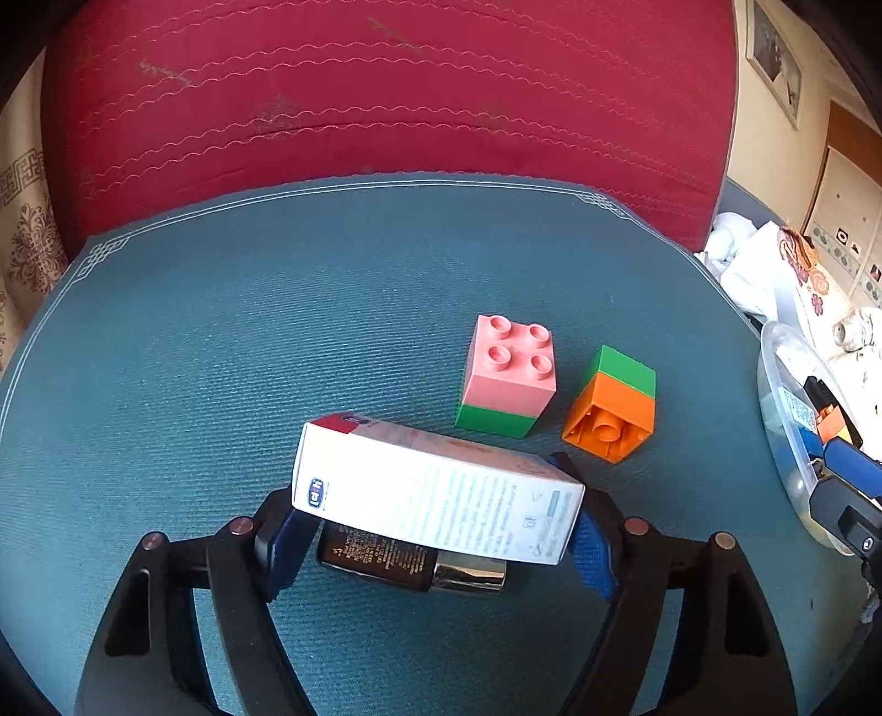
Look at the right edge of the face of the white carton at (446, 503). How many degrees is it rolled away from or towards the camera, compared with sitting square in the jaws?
Towards by 1°
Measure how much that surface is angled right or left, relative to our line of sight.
Right by 2°
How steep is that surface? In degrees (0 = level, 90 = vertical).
37°
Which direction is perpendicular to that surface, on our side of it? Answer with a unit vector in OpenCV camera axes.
[0.01, -0.11, -0.99]
